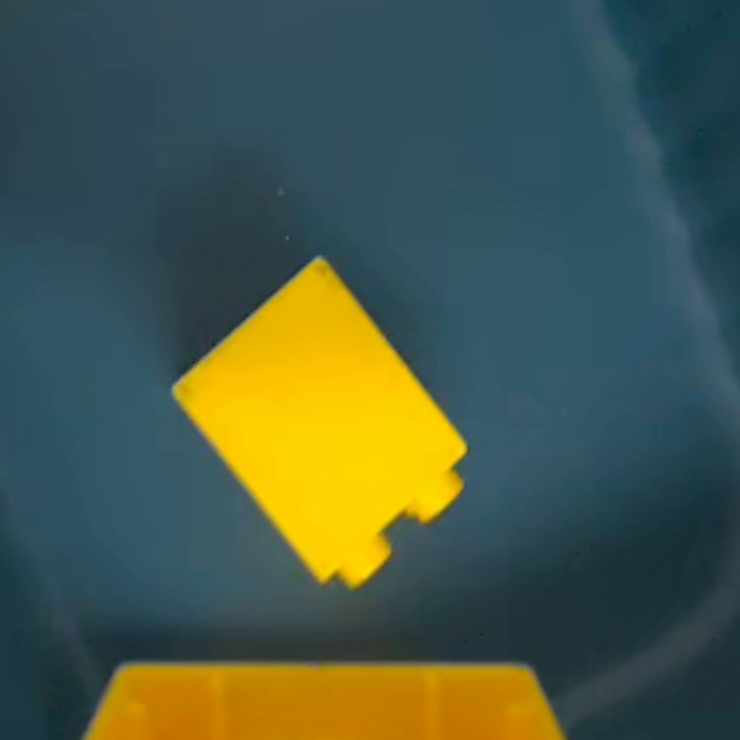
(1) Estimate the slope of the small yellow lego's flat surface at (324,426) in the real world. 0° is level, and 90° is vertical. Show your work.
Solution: Normal (right, down, forward): [0.14, -0.03, -0.99]
Up: [0.13, -0.06, -0.99]
Result: 2°
